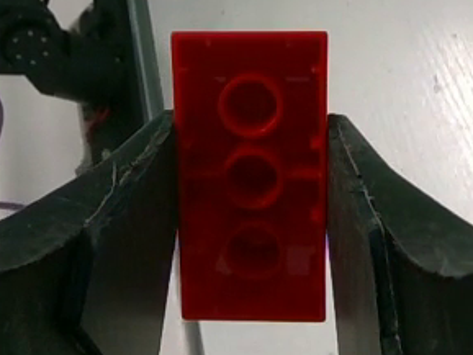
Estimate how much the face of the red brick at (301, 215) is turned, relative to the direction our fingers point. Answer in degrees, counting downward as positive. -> -44
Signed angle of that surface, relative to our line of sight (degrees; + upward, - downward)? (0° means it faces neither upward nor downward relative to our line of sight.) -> -20
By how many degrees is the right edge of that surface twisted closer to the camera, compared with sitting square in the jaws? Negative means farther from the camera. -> 3
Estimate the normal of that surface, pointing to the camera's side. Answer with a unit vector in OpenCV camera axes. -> x=-0.13, y=0.29, z=-0.95
